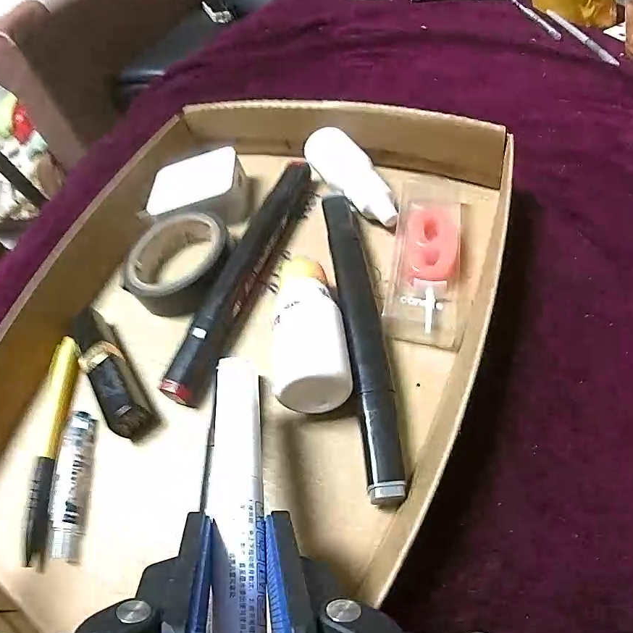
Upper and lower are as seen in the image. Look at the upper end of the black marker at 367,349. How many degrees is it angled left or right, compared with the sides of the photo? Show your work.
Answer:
Ends: upper 333,195; lower 388,505
Result: Left by 10 deg
